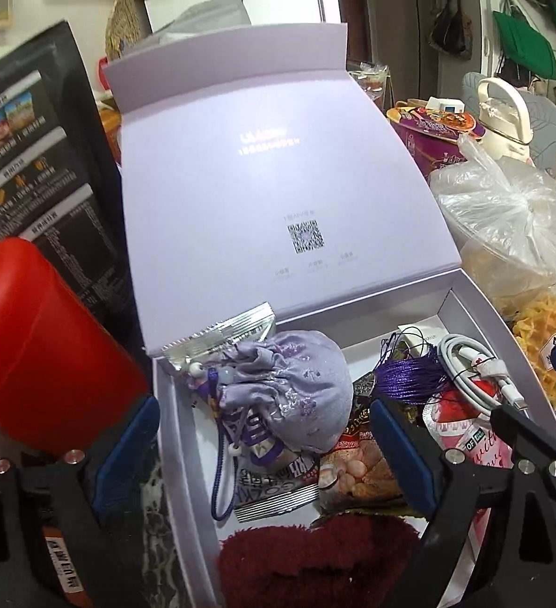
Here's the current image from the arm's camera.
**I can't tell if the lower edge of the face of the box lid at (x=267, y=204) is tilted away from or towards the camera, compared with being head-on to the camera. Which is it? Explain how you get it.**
Normal (right, down, forward): [0.05, -0.18, -0.98]
Result: Towards the camera.

